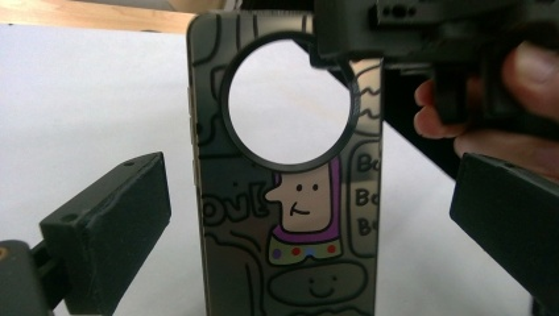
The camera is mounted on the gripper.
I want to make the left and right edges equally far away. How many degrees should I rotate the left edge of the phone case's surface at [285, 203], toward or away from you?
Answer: turn it 7° away from me
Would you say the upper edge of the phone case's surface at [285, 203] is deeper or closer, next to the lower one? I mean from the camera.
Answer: closer
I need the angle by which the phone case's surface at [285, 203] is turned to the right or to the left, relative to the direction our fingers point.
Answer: 6° right
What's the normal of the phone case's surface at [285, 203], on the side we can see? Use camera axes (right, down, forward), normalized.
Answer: x=0.10, y=0.13, z=-0.99
